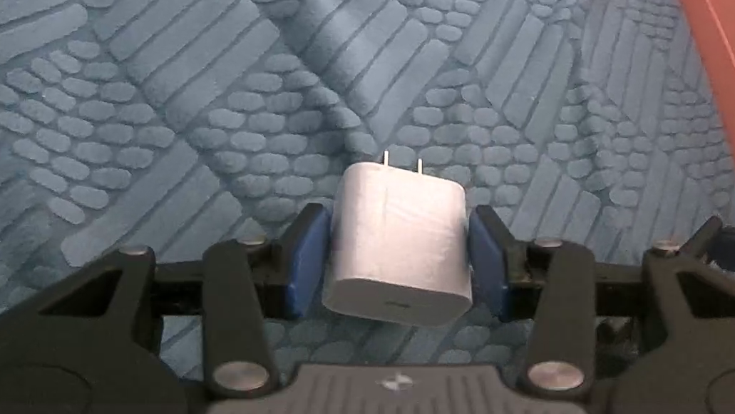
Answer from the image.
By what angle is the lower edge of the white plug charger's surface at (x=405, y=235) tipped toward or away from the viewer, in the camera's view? toward the viewer by 26°
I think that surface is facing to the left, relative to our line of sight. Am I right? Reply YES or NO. NO
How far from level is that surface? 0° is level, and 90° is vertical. 10°
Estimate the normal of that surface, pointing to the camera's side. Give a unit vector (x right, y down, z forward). x=0.23, y=-0.46, z=-0.86
